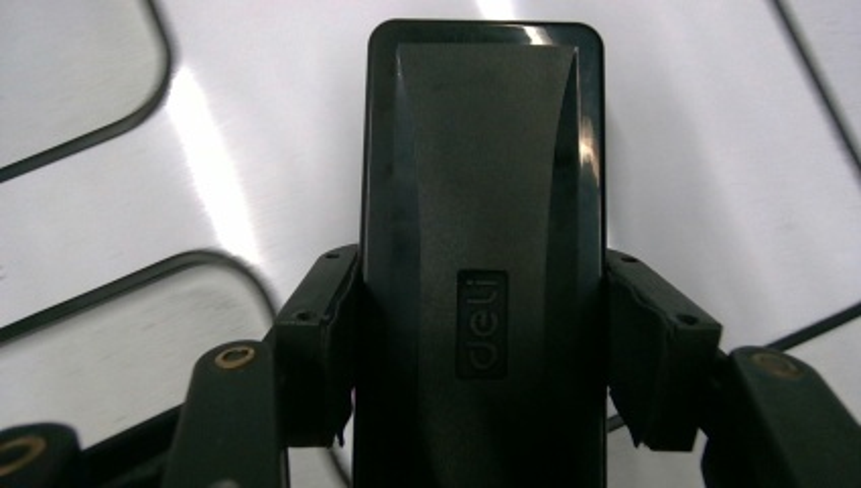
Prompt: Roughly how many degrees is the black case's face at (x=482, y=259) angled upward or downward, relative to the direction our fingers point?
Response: 25° up

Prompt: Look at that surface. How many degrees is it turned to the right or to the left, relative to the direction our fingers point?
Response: 2° left

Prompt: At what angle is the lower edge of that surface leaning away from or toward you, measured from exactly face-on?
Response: 5° toward

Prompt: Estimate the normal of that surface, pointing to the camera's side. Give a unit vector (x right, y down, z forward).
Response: [-0.02, -0.12, -0.99]

